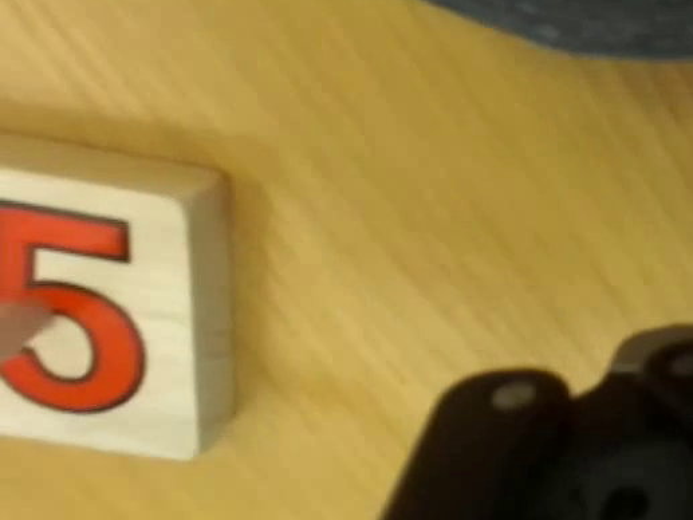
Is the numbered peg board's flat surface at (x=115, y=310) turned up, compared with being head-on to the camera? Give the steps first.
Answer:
Normal (right, down, forward): x=-0.39, y=0.48, z=-0.78
Result: No.
